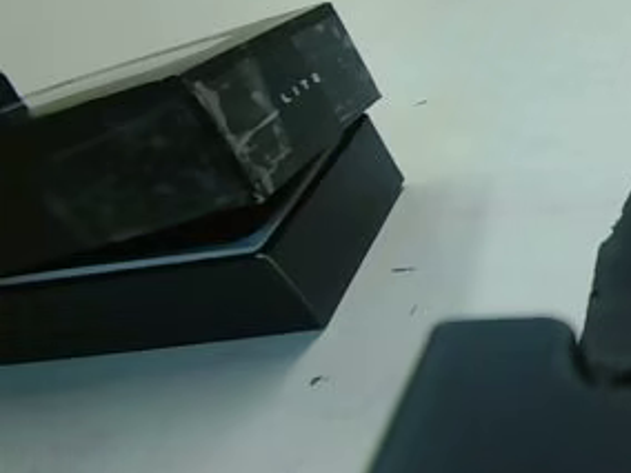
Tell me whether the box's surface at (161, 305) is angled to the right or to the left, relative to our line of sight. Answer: Left
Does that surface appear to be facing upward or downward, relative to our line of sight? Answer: Down
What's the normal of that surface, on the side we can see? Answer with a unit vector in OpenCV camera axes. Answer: (-0.40, 0.63, -0.67)
